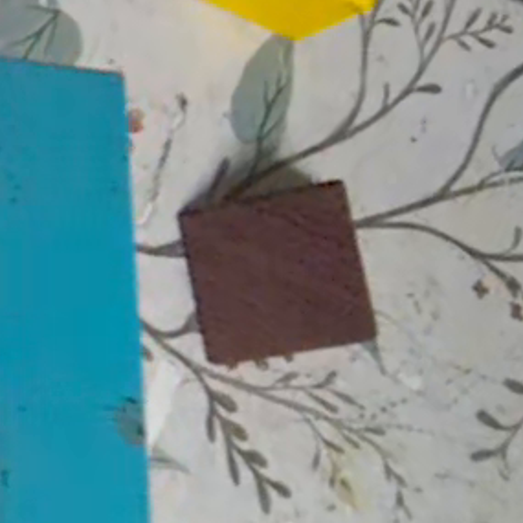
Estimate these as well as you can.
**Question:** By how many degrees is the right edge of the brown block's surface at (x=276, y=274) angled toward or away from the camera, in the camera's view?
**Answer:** Away by 2 degrees

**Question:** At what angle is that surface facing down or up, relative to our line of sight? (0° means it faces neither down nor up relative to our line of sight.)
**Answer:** Up by 1 degree

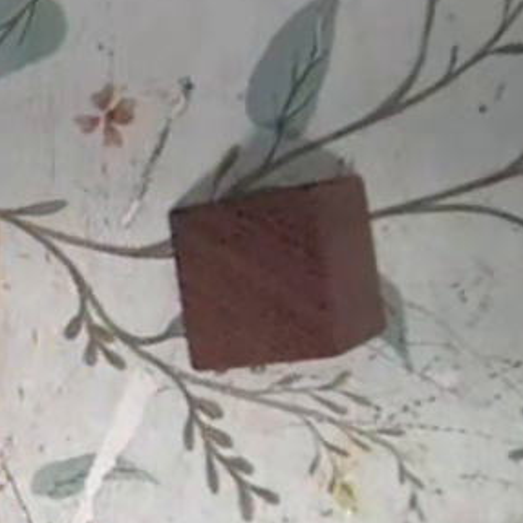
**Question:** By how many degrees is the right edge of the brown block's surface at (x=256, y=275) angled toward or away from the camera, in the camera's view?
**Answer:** Toward by 21 degrees

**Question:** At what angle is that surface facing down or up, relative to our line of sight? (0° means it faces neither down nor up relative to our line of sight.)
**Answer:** Down by 6 degrees

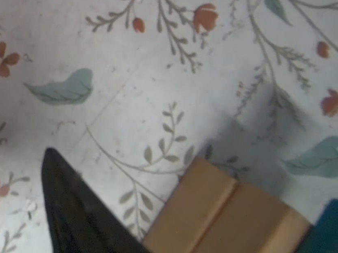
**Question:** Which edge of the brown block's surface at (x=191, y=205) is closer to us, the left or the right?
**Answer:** Right

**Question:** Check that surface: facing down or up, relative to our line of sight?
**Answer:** Up

